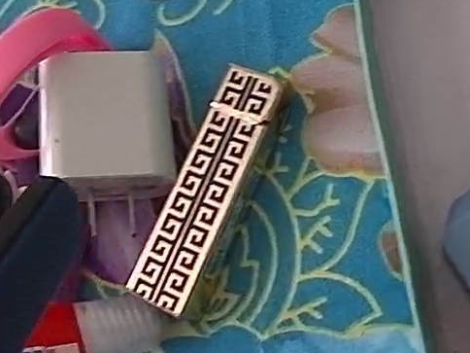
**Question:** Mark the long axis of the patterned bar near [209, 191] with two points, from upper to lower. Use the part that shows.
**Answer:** [258, 72] and [160, 311]

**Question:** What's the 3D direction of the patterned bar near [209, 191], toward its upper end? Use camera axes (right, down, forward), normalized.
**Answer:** x=0.37, y=-0.92, z=0.14

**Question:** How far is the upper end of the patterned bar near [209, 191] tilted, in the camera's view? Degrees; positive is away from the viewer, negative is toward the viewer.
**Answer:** 6

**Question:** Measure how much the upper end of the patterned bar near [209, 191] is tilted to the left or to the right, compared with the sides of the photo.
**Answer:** Right by 22 deg

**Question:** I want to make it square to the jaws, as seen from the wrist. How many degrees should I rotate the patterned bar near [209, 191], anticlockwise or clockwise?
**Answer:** Turn it anticlockwise by 26 deg

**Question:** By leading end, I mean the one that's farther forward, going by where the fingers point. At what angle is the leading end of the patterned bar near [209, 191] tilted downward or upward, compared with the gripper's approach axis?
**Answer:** Up by 47 deg

